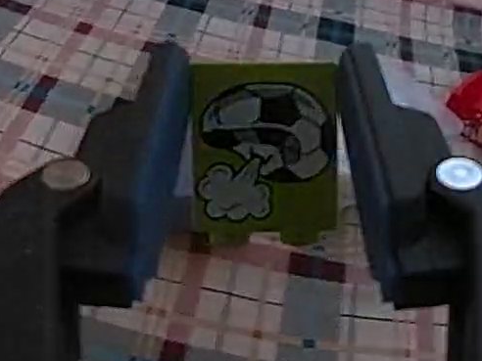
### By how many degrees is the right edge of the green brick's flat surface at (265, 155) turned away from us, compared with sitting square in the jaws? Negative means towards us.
0

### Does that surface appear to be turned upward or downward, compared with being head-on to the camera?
Down.

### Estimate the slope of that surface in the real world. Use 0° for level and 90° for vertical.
70°.

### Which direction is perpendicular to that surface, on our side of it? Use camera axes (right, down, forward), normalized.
[-0.03, 0.50, -0.87]

